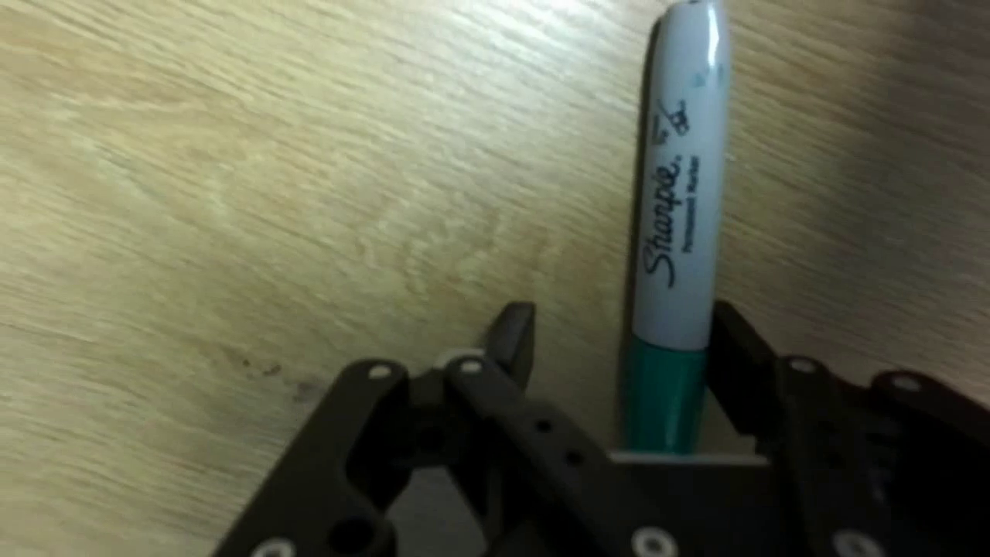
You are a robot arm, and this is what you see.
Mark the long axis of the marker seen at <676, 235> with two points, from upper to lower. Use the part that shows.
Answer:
<694, 0> and <660, 453>
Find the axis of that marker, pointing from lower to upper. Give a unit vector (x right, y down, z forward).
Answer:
x=-0.01, y=-0.96, z=-0.27
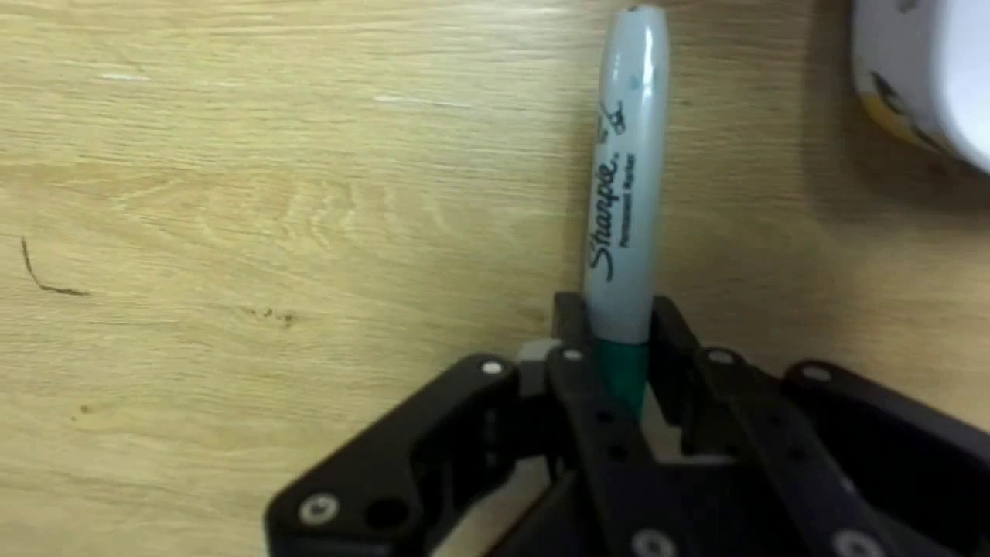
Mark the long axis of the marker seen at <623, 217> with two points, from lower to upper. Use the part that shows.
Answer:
<614, 411> and <633, 6>
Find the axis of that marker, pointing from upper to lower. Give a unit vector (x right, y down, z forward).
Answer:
x=-0.02, y=0.99, z=0.12
